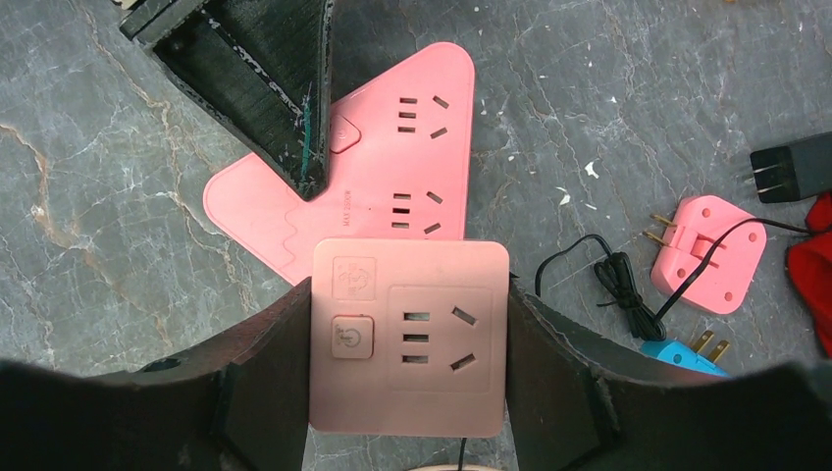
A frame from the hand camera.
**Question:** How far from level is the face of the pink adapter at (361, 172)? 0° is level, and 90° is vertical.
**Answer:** 6°.

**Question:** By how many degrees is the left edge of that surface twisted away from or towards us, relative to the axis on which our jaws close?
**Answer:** 3° towards us.

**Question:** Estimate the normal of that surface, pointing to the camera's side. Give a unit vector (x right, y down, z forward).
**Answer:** x=0.05, y=0.02, z=-1.00

